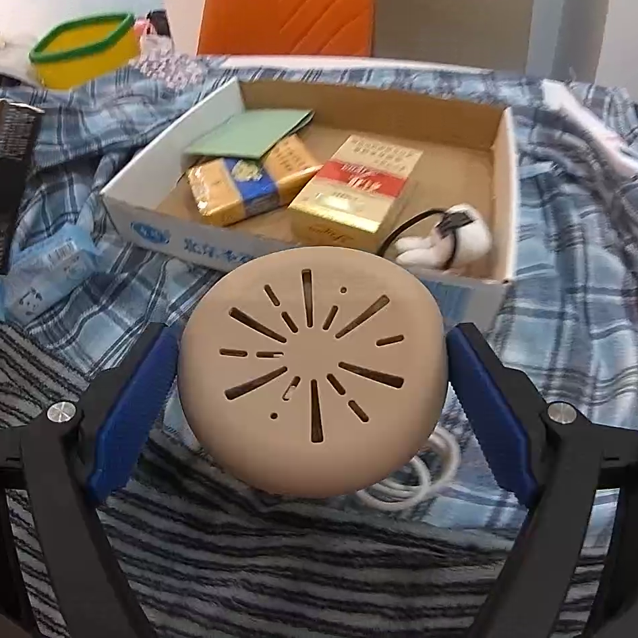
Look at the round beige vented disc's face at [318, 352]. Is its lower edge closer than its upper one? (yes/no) yes
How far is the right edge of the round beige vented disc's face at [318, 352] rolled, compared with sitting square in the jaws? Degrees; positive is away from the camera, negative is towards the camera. -7
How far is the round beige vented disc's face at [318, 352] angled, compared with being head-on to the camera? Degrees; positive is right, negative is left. -7
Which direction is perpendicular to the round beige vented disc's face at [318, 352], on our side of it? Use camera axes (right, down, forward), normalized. (-0.11, -0.47, -0.88)
